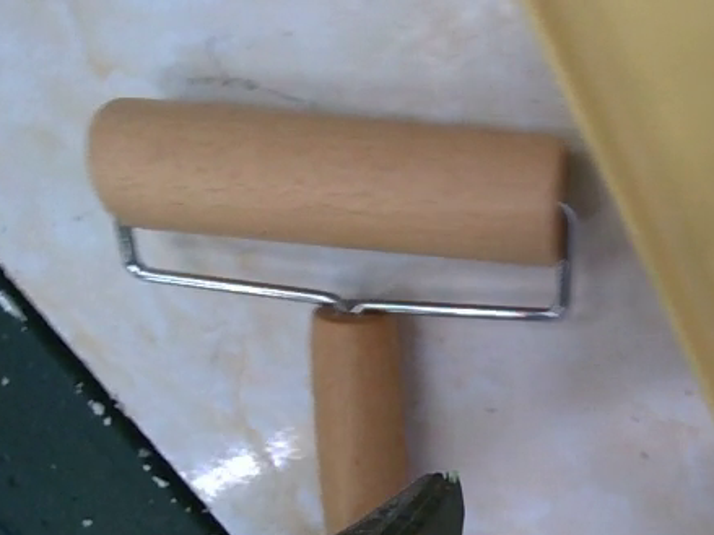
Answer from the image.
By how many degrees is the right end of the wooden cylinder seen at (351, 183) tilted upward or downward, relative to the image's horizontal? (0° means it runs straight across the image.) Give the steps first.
Ends: right (565, 201); left (88, 161)
Result: 5 degrees down

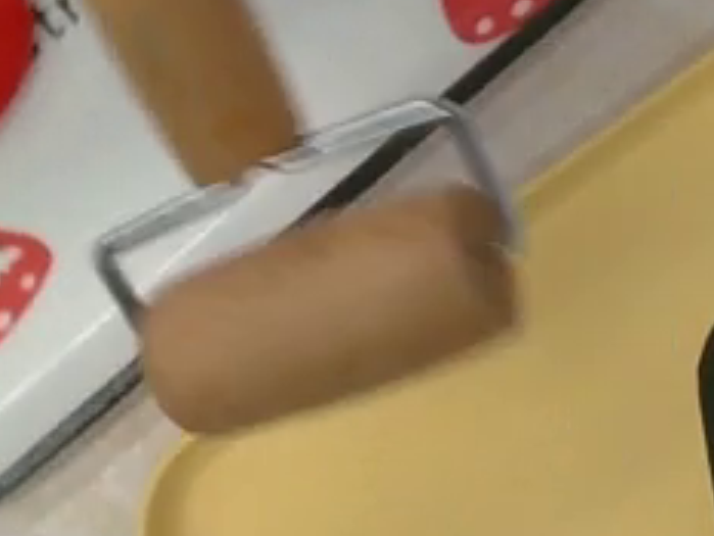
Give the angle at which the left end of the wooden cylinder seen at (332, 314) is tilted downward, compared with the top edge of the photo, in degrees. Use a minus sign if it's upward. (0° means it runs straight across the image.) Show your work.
Ends: left (149, 385); right (512, 244)
Result: 21

